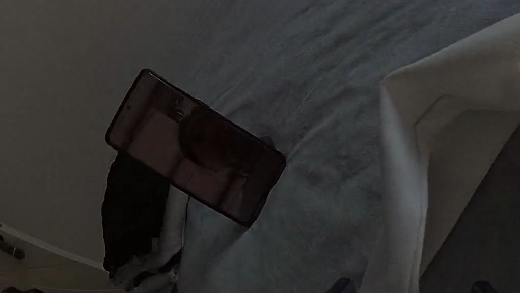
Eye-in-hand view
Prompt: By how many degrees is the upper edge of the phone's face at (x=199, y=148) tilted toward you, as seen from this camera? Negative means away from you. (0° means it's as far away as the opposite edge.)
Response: 1

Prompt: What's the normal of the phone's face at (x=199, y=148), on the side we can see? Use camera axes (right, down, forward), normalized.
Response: x=0.08, y=0.02, z=-1.00

